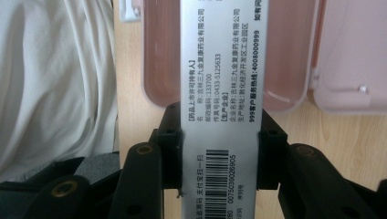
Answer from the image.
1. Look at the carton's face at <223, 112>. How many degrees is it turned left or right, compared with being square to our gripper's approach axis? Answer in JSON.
{"direction": "left", "degrees": 2}
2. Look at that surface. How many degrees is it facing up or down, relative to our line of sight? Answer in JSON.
{"direction": "down", "degrees": 12}
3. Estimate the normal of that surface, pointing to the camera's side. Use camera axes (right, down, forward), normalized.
x=-0.03, y=0.19, z=-0.98
